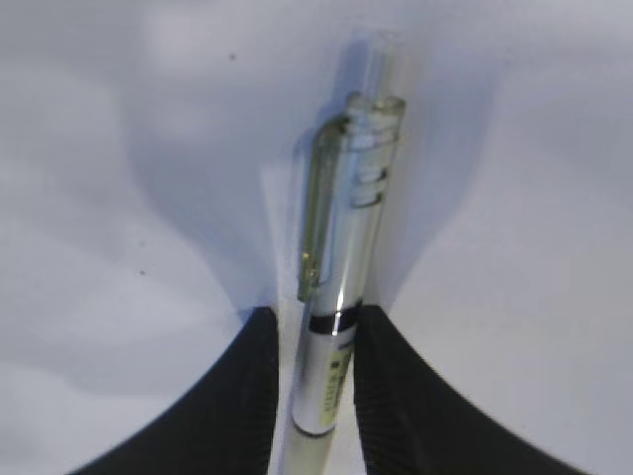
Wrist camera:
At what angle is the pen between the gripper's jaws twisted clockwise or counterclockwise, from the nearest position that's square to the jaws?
8° clockwise
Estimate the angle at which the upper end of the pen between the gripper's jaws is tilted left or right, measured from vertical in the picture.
10° right
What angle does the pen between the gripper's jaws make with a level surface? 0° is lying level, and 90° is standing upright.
5°
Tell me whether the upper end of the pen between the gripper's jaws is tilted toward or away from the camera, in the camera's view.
Toward
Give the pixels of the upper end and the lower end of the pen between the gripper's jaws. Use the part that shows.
(x=382, y=33) and (x=309, y=435)
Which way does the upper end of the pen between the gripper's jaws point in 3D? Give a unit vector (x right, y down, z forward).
x=0.14, y=-0.89, z=-0.44
